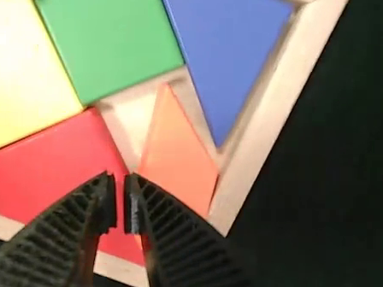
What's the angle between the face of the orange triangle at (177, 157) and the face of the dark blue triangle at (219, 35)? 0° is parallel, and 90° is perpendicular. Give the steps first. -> Normal (right, down, forward): (0.04, 0.32, -0.95)
Other normal: (0.04, 0.33, -0.94)
Result: 1°
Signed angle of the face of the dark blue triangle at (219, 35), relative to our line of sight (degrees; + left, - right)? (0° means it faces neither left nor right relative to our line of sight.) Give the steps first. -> Normal (right, down, forward): (0.04, 0.33, -0.94)
Result: -6
